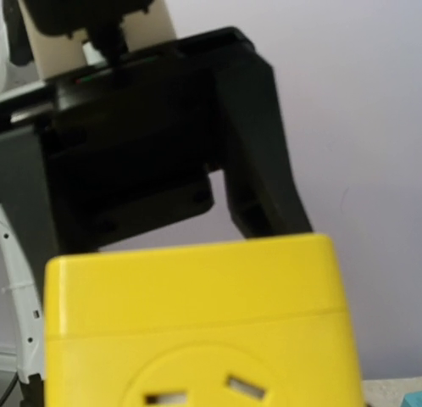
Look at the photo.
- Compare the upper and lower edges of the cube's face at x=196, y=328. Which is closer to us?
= Lower
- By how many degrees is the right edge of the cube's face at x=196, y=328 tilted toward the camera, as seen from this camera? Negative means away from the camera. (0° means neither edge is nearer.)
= 0
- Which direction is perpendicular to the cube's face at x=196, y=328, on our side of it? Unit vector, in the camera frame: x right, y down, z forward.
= x=0.04, y=-0.42, z=-0.91
